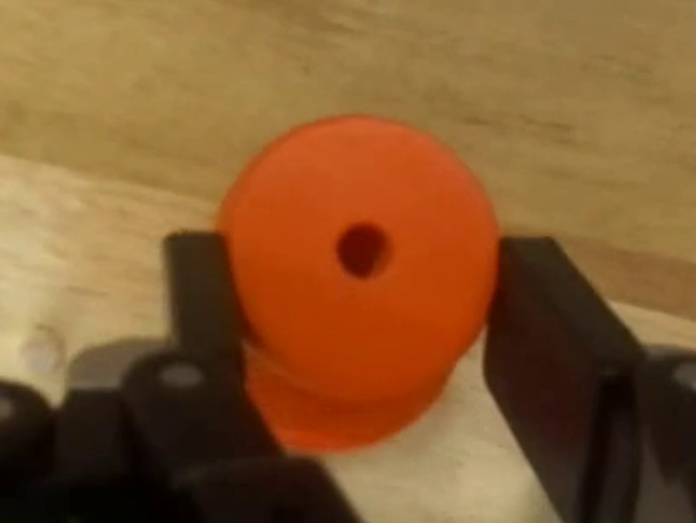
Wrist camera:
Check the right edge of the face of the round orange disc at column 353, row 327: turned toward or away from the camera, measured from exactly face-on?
Away.
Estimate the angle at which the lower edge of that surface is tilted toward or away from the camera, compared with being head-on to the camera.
2 deg toward.
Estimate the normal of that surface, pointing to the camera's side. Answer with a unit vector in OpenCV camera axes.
x=0.14, y=-0.09, z=-0.99
